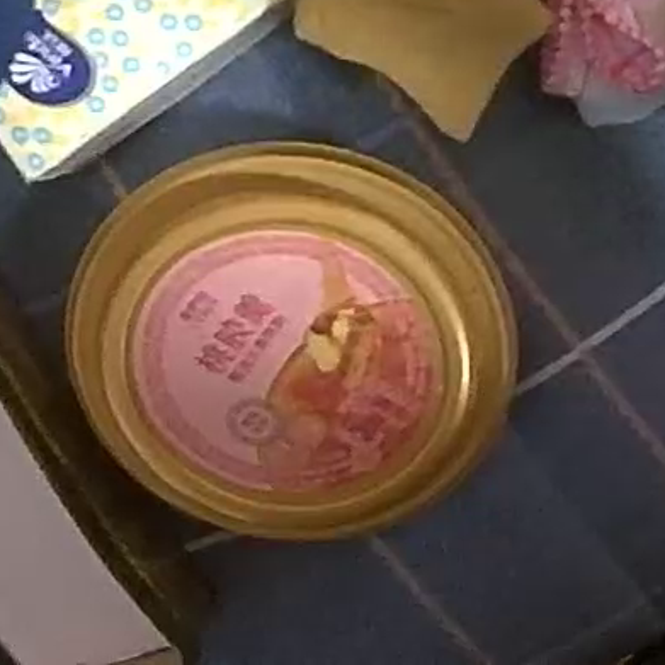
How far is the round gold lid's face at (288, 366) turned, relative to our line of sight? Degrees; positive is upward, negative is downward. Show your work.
Normal (right, down, forward): x=-0.02, y=0.18, z=-0.98
Result: -12
